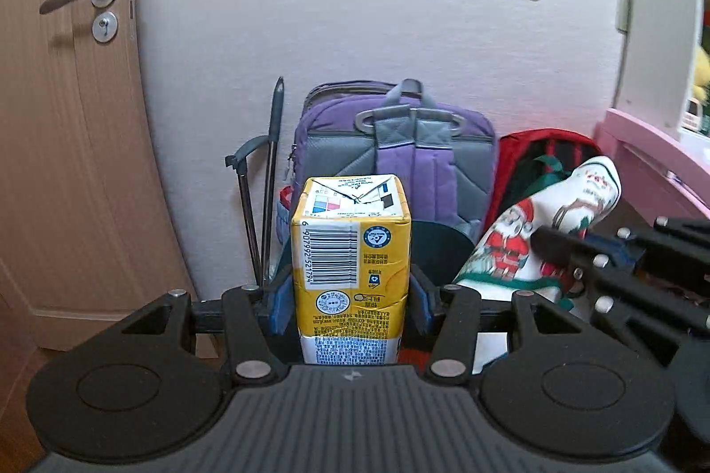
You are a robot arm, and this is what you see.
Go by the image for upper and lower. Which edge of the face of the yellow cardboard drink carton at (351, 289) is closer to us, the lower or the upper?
upper
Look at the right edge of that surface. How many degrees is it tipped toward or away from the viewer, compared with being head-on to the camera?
1 deg toward
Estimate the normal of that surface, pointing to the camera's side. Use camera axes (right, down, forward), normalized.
x=0.00, y=0.40, z=-0.92
